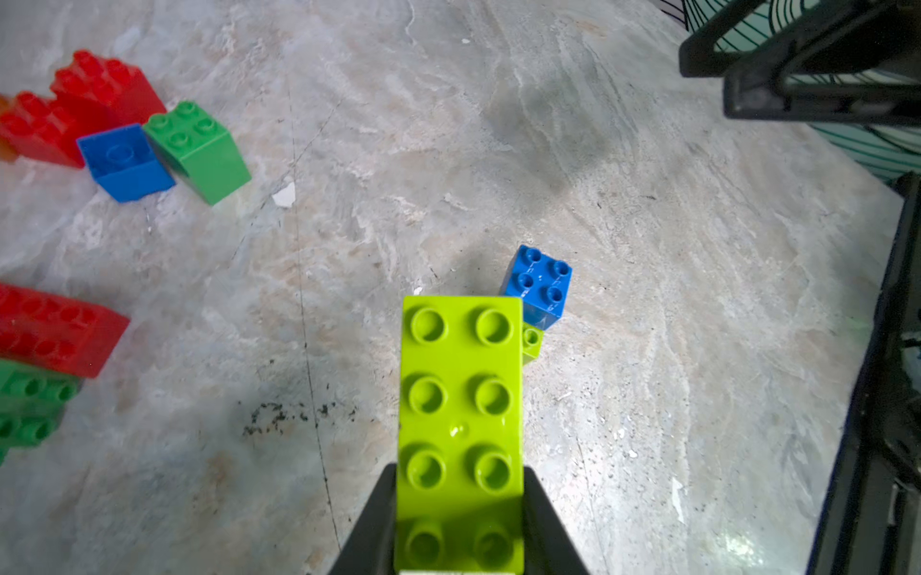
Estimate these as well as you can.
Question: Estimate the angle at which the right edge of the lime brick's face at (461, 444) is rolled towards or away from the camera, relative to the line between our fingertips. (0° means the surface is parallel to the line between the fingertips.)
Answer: 0°

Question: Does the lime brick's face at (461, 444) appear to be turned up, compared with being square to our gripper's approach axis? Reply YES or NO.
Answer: YES

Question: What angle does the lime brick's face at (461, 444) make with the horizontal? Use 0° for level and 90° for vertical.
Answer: 18°

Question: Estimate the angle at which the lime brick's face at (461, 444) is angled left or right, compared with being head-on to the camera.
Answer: right by 1°

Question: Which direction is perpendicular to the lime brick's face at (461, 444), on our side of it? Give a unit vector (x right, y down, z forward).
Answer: x=0.01, y=-0.19, z=-0.98

